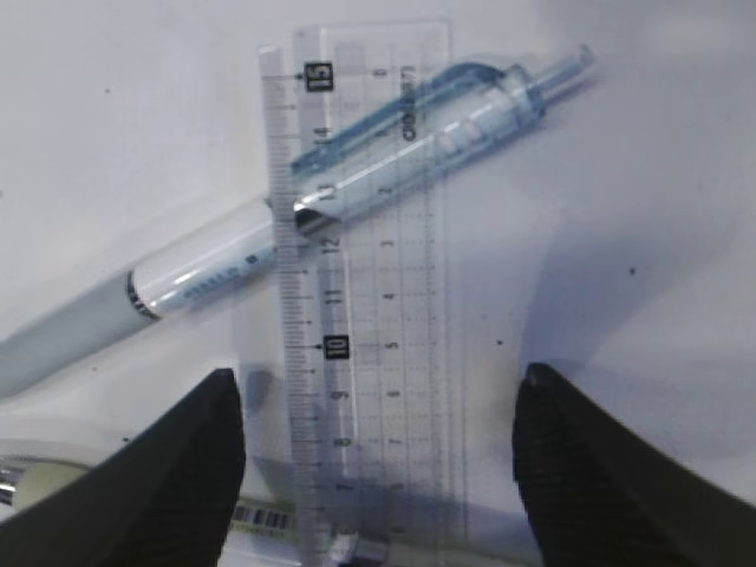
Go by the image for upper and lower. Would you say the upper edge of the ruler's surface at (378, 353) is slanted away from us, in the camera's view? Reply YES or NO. NO
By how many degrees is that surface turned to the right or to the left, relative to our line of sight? 2° left
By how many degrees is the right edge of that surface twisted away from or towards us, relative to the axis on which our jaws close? 3° towards
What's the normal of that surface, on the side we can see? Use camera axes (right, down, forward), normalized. x=-0.04, y=0.25, z=-0.97
